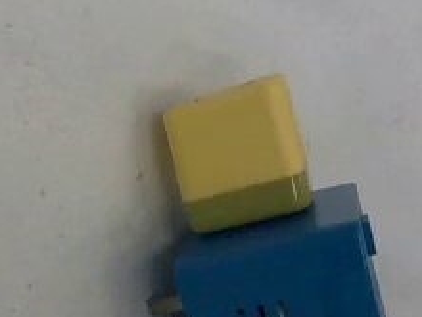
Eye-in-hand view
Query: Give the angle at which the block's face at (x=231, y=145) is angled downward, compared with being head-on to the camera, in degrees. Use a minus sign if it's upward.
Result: 5
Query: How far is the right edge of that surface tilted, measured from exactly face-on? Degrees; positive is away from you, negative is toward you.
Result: -8
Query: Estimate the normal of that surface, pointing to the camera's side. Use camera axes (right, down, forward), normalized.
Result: x=-0.16, y=0.10, z=-0.98
